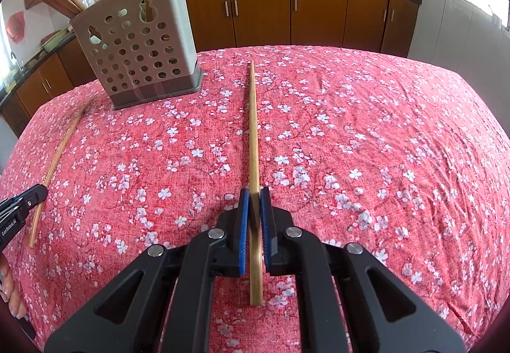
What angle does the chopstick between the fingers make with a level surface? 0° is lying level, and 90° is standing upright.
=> 1°
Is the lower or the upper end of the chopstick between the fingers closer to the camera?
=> the lower end
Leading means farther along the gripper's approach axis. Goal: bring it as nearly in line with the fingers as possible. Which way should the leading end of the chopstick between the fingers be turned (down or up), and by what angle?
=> turn it 36° down
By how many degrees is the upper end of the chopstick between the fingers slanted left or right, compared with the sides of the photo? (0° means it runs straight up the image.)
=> 1° left
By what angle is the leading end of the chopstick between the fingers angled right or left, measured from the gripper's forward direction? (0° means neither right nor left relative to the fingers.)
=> 1° left
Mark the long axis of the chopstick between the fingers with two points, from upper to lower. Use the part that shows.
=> [252, 60] and [256, 305]
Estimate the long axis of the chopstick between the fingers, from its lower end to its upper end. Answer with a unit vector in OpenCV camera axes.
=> x=-0.02, y=-0.86, z=0.50
